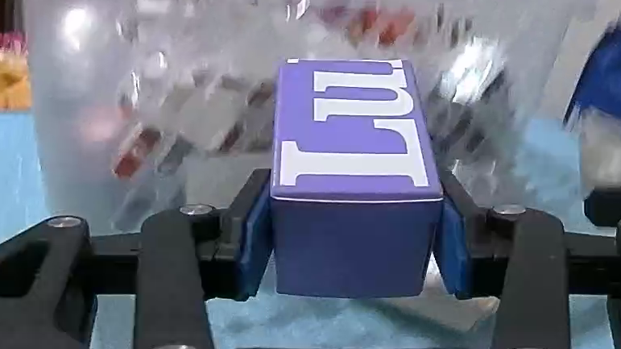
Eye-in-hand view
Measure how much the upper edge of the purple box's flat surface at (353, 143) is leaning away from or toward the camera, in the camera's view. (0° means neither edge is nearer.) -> 52 degrees away from the camera
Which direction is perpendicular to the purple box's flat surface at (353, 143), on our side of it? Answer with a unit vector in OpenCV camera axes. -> [-0.03, -0.75, -0.66]
